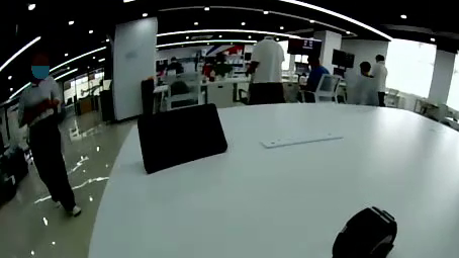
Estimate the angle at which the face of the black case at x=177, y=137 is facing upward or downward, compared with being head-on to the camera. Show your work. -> Normal (right, down, forward): x=0.26, y=-0.39, z=-0.89
Result: Up by 21°.
